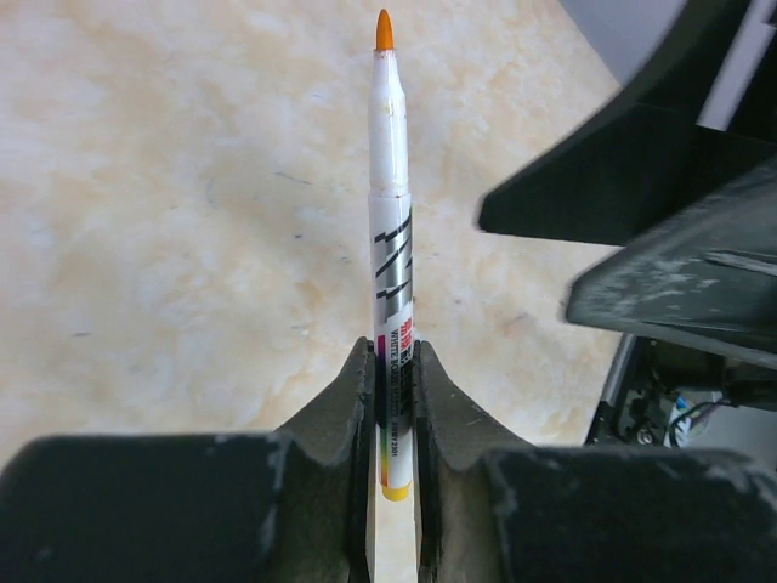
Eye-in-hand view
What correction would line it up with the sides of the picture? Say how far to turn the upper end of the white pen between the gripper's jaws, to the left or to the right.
turn it 1 deg to the right
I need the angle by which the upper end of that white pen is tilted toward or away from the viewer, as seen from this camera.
28 deg toward the viewer
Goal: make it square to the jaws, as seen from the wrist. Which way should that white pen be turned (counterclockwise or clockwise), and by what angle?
0 deg
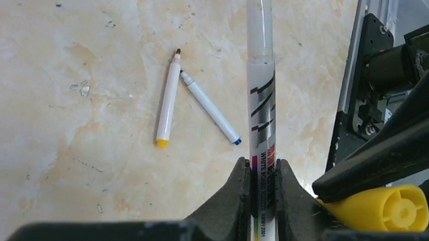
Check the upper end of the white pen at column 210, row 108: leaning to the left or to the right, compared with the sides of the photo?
to the left
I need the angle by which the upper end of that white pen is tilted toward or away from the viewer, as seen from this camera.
10 deg toward the viewer
